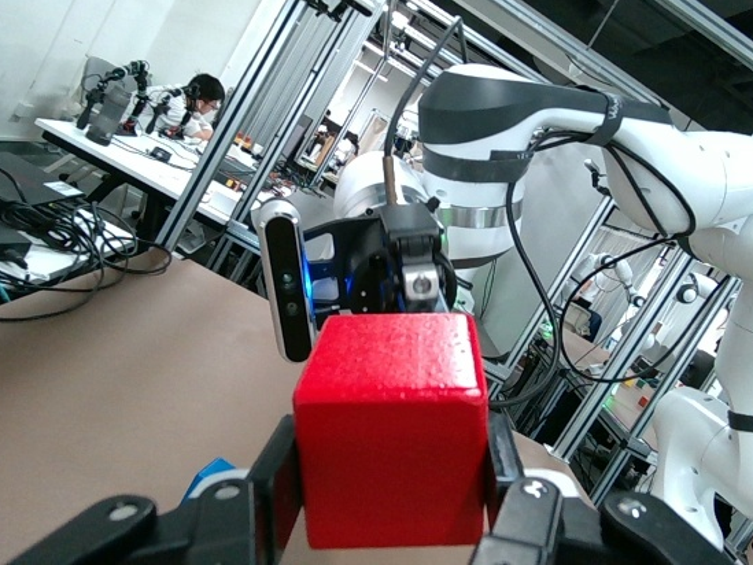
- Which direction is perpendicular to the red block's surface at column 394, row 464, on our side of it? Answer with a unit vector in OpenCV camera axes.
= [-0.09, 0.31, -0.95]
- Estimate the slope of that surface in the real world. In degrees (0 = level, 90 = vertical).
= 83 degrees.
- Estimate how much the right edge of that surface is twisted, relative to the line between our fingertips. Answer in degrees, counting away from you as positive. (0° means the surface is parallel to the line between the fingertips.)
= 0
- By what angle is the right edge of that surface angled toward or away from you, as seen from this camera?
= Toward me by 4 degrees.
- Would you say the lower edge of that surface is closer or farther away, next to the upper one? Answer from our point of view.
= Farther away.
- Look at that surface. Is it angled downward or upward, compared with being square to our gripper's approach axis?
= Downward.
